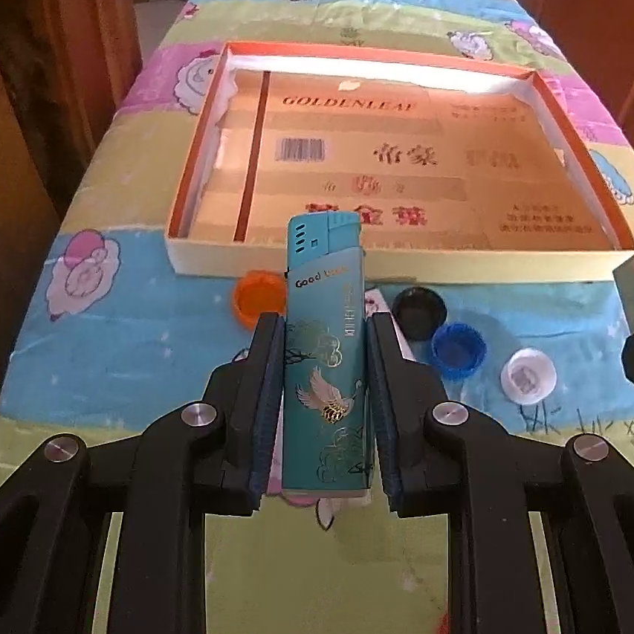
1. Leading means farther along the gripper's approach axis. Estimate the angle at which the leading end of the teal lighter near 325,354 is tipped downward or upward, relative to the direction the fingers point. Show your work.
Ends: upper 327,211; lower 324,495
Axis, lower to upper (right, down, forward): x=0.02, y=-0.95, z=0.31
Fingers: x=0.01, y=-0.49, z=0.87
Result: 43° upward.
